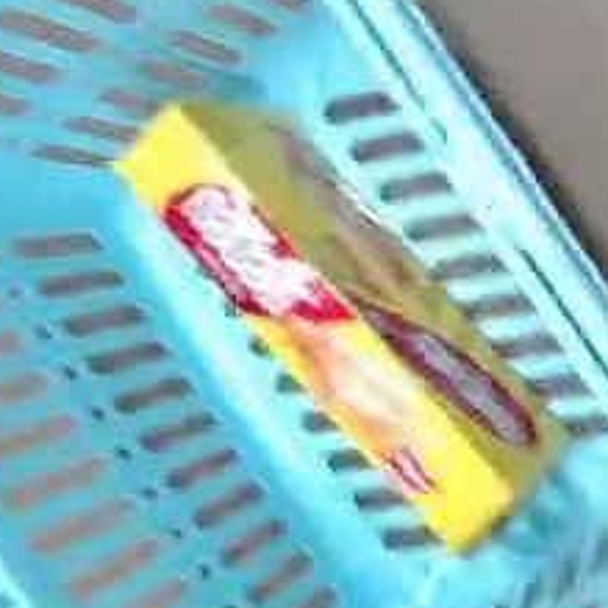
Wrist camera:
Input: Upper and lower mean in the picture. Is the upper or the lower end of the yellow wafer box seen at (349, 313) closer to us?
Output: Lower.
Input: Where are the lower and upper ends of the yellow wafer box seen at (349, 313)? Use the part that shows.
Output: (516, 508) and (171, 103)
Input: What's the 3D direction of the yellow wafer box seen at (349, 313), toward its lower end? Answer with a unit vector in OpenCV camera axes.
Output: [0.62, 0.76, -0.22]
